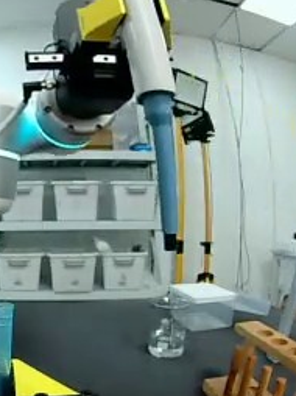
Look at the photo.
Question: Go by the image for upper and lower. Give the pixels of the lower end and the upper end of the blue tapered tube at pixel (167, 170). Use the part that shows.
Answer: (171, 250) and (156, 91)

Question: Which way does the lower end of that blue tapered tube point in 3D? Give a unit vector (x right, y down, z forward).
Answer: x=0.06, y=1.00, z=0.00

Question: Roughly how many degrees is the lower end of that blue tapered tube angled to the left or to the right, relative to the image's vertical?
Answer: 5° to the right

